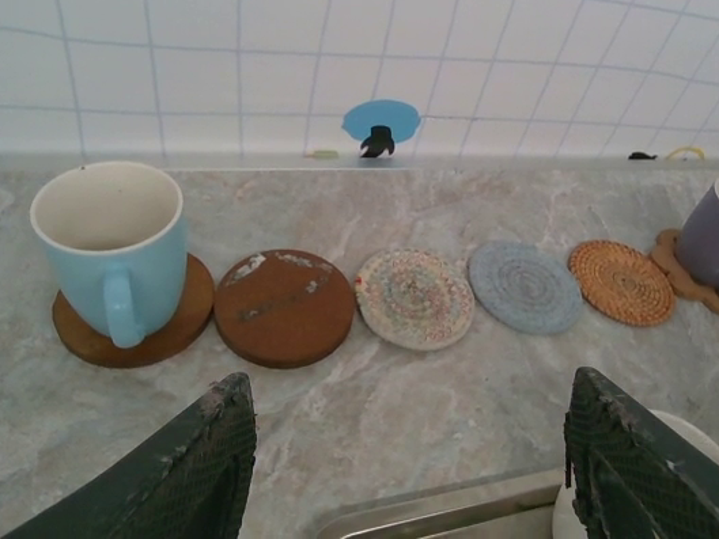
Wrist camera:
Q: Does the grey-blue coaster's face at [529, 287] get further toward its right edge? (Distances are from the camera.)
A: Yes.
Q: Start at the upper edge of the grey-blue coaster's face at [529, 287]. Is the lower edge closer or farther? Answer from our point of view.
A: Closer.
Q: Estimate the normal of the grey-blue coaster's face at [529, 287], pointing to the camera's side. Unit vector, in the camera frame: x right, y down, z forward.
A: [0.13, -0.65, -0.75]
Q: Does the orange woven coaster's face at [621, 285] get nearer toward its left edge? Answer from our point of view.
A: Yes.
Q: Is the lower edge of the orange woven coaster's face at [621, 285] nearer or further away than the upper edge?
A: Nearer.
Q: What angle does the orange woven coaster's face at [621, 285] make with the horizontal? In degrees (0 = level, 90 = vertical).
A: 1 degree.
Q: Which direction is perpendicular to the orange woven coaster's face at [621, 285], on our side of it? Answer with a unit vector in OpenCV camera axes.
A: [0.14, -0.65, -0.75]
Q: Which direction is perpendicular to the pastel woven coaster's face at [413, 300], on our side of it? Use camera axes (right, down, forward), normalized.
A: [0.15, -0.65, -0.75]
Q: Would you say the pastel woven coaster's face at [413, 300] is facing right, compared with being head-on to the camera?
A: Yes.
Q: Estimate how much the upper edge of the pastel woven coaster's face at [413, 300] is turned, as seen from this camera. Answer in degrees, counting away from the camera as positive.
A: 38
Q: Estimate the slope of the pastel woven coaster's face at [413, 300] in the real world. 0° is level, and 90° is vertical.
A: 1 degree.
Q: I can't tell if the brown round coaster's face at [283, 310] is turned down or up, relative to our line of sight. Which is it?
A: Up.
